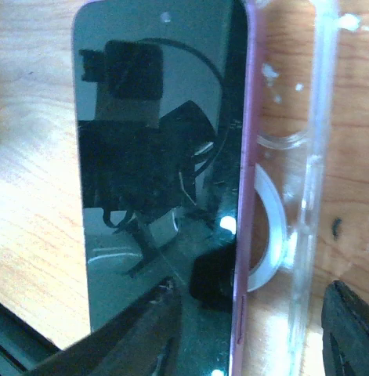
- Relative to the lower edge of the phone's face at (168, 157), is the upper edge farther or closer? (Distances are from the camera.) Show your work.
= Normal (right, down, forward): (-0.56, 0.20, -0.80)
Result: Closer
